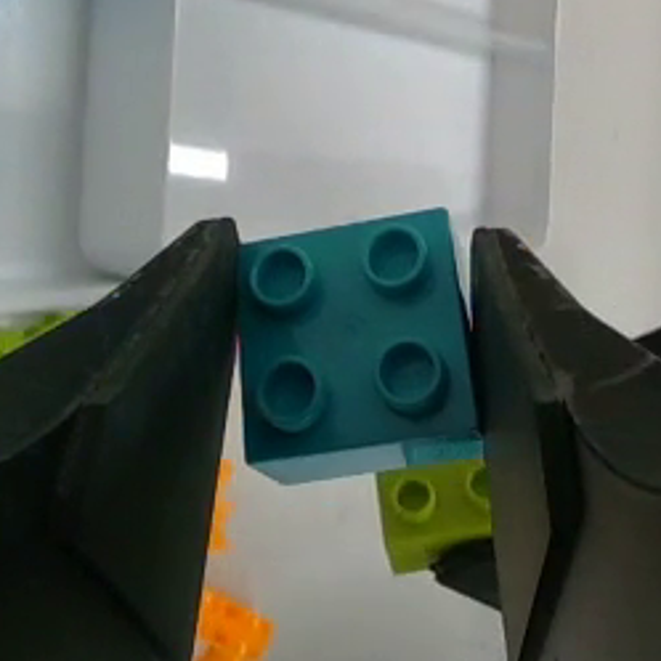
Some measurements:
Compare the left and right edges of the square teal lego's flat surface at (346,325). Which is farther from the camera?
left
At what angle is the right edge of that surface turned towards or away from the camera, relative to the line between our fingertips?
6 degrees towards
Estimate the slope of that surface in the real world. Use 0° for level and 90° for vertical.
68 degrees
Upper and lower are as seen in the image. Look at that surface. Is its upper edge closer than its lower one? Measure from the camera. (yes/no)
no
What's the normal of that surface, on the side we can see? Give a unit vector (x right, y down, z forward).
x=-0.18, y=-0.31, z=-0.93
